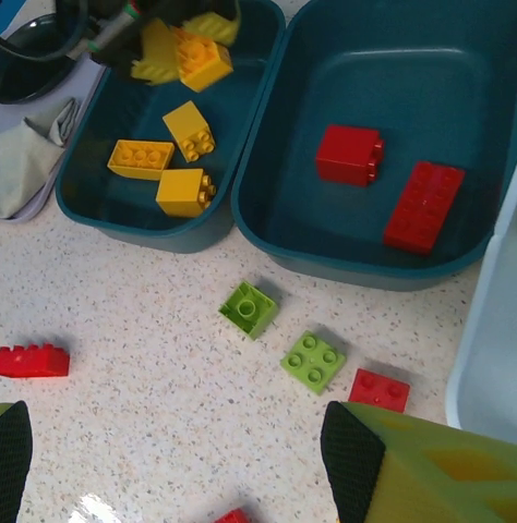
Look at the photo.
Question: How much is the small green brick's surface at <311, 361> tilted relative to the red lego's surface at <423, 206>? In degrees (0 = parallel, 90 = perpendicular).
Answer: 3 degrees

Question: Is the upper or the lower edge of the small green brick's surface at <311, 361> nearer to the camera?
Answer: Lower

